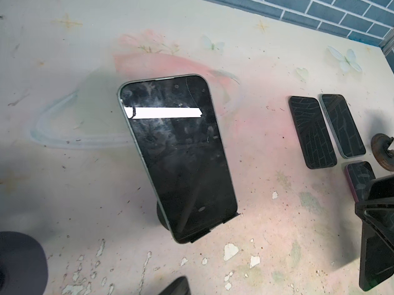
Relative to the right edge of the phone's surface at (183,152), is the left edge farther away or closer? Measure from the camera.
Closer.
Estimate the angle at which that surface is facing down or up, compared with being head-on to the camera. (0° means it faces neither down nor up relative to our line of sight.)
Down by 10°.
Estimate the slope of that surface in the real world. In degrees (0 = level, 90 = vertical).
38°.
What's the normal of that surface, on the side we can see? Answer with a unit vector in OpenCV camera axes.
(0.31, 0.16, -0.94)
